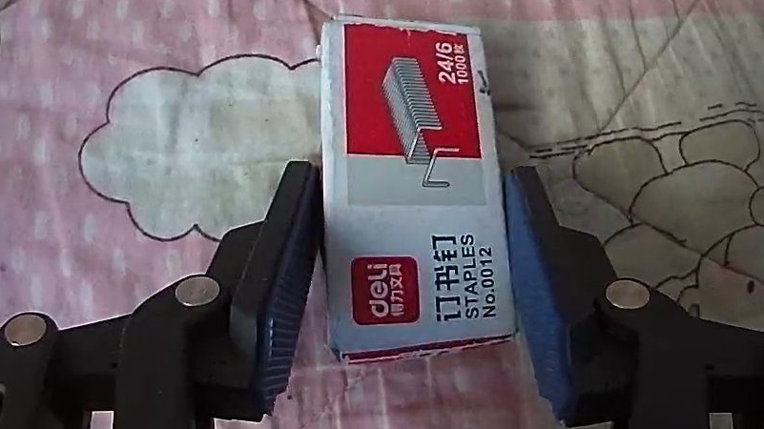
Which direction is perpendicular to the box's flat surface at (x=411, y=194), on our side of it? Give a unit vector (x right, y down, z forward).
[0.23, -0.18, -0.96]
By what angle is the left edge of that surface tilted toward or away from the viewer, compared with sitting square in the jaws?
15° toward
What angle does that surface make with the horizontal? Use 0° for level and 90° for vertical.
3°
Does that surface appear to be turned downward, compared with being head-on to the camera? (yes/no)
No
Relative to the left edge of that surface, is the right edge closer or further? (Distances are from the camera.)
Further
